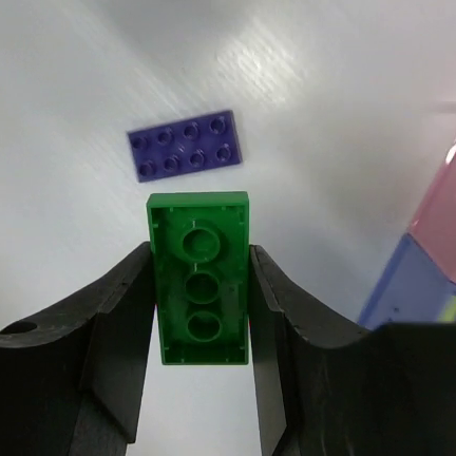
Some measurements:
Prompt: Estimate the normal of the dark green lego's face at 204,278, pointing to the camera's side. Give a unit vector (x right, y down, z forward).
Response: x=-0.03, y=0.40, z=-0.92

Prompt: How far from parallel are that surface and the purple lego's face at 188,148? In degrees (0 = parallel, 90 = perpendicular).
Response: 8 degrees

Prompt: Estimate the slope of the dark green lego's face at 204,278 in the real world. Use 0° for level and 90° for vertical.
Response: 11 degrees

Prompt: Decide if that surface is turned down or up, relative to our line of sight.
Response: down

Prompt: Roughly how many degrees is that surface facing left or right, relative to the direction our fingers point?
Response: 3 degrees left

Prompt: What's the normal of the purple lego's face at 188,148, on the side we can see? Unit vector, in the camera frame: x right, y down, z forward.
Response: x=-0.14, y=0.34, z=-0.93

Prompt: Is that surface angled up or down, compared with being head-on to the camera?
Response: down

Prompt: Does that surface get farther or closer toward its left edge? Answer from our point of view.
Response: farther

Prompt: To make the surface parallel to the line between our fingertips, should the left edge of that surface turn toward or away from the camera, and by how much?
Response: turn it 9 degrees toward the camera

